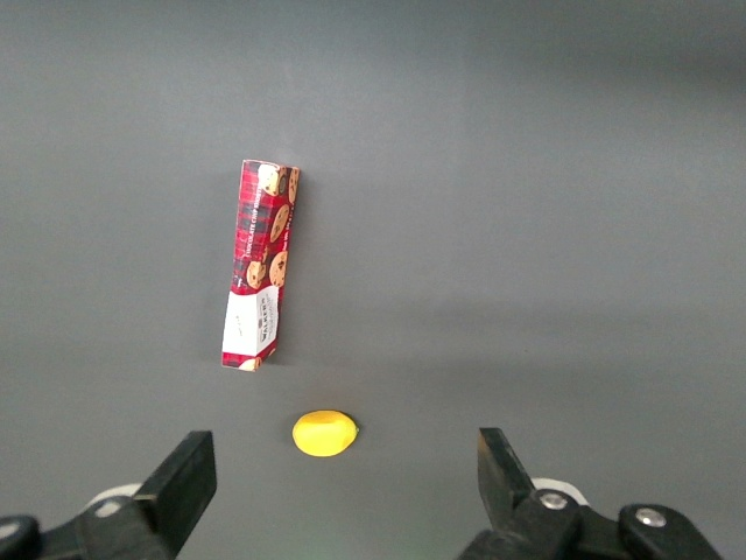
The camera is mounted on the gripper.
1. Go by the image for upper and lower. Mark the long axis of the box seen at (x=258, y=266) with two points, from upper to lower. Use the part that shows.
(x=271, y=162) and (x=245, y=369)
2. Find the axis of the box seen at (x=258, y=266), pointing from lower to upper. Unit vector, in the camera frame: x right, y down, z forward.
[0.18, -0.96, -0.22]
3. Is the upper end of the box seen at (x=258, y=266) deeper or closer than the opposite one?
Closer.
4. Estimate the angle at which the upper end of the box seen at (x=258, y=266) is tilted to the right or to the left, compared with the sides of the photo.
7 deg right.
